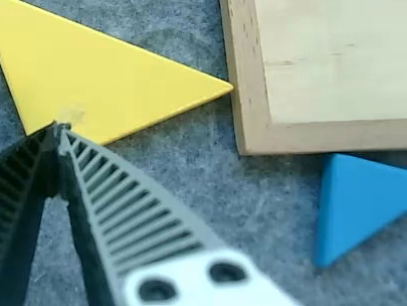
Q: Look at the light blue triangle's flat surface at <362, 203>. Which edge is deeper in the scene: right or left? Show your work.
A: Normal (right, down, forward): x=0.16, y=-0.13, z=-0.98
Result: The right edge.
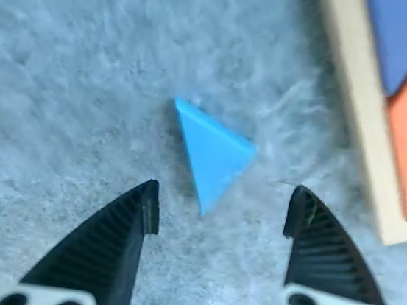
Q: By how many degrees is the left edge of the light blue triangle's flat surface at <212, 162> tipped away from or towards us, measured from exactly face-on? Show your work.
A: Normal (right, down, forward): x=0.05, y=0.44, z=-0.90
Result: Towards us by 5°.
